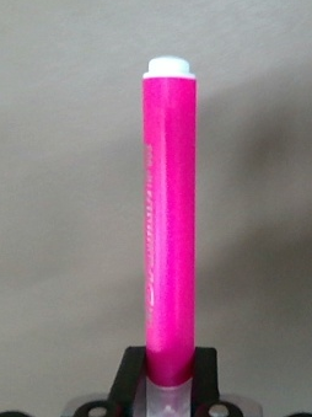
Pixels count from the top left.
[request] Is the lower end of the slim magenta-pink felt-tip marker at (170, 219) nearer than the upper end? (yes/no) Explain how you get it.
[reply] Ends: lower (171, 386); upper (170, 57)
Axis, upper to lower (right, down, forward): [0.01, 0.97, 0.23]
Result: no
